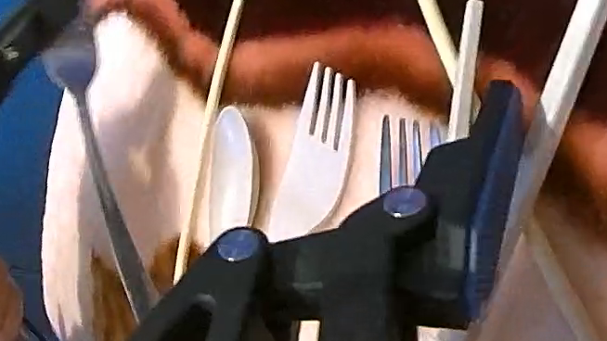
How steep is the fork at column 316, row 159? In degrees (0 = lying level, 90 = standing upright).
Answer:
2°
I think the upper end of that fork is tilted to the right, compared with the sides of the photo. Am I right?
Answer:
yes
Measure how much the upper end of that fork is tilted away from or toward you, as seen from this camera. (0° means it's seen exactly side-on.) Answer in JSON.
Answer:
{"direction": "toward", "degrees": 13}
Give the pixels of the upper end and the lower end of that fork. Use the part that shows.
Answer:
column 344, row 72 and column 291, row 247
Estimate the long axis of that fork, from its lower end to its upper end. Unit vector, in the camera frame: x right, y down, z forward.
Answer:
[0.31, -0.92, -0.25]
